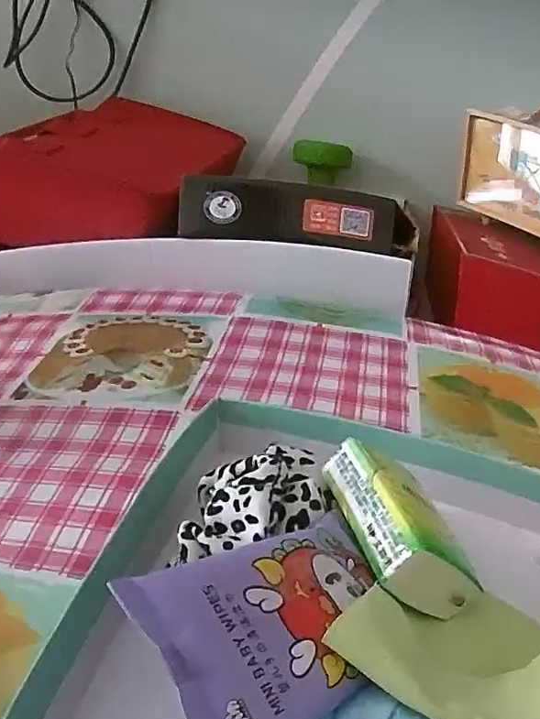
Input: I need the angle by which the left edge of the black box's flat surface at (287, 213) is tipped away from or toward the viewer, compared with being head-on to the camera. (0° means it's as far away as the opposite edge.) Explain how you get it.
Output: Normal (right, down, forward): x=-0.04, y=0.17, z=-0.99
Result: 0°
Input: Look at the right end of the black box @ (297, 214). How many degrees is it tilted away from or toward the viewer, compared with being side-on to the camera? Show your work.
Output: Ends: right (415, 233); left (177, 207)
Axis, left to right (right, down, forward): x=0.99, y=0.10, z=-0.02
Result: 0°
